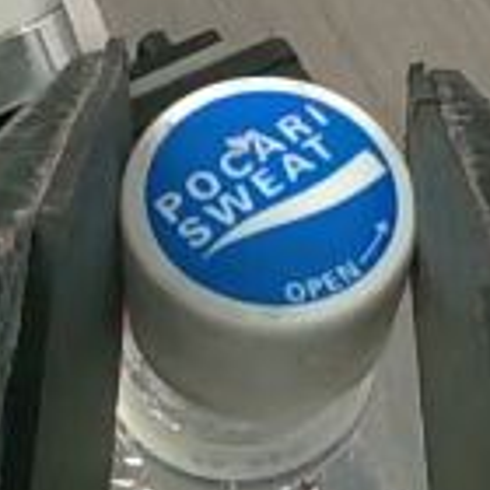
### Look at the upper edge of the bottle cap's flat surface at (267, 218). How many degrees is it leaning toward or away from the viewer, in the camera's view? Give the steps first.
Normal (right, down, forward): x=0.07, y=-0.52, z=-0.85
Result: 33 degrees away

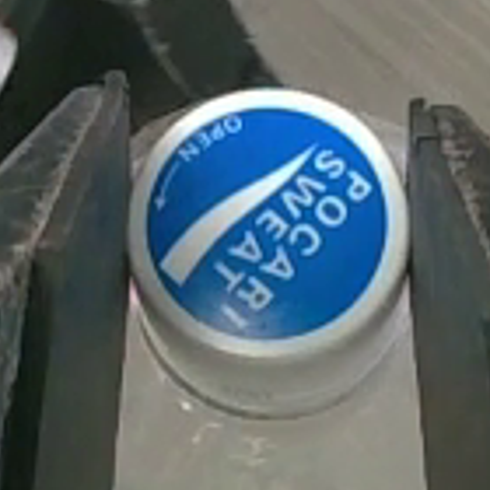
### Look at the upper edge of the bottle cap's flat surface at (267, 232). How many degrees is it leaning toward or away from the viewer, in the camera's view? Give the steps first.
Normal (right, down, forward): x=-0.05, y=-0.20, z=-0.98
Result: 12 degrees away

